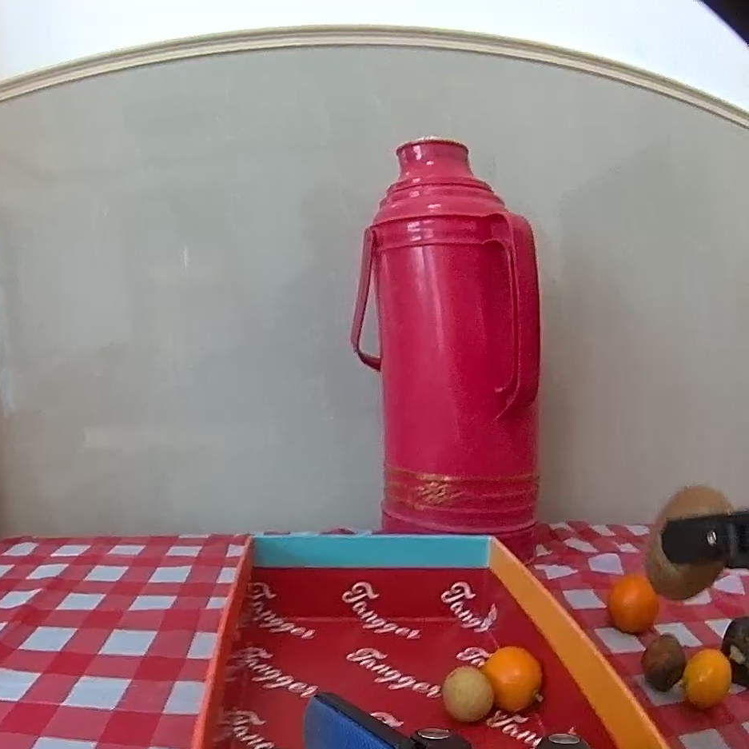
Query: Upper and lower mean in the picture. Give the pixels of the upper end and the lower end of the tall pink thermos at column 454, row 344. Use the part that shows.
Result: column 420, row 138 and column 457, row 554
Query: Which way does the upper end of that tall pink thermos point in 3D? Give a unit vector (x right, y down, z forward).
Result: (-0.06, -1.00, -0.02)
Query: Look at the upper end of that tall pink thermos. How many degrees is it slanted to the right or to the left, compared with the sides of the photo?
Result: 5 deg left
